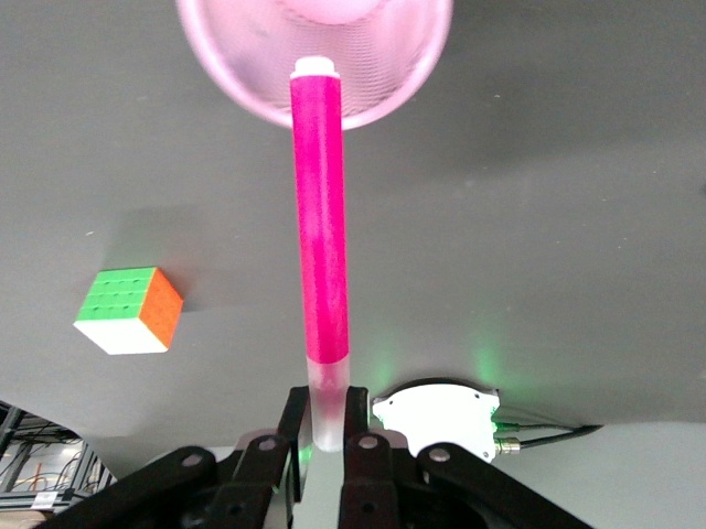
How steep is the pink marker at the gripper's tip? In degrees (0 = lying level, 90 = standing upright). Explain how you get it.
Ends: upper (314, 57); lower (330, 451)
Axis, lower to upper (right, down, forward): x=-0.01, y=-0.91, z=-0.41
Up: x=-0.02, y=0.77, z=-0.63
Result: 26°.
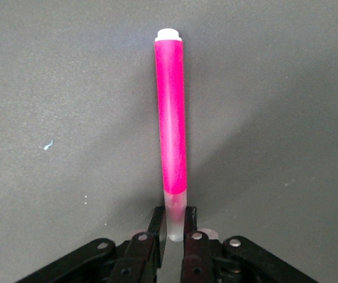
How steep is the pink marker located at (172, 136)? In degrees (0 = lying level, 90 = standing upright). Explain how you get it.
Ends: upper (167, 28); lower (177, 241)
Axis, lower to upper (right, down, forward): x=-0.05, y=-0.96, z=-0.27
Up: x=0.01, y=0.23, z=-0.97
Result: 2°.
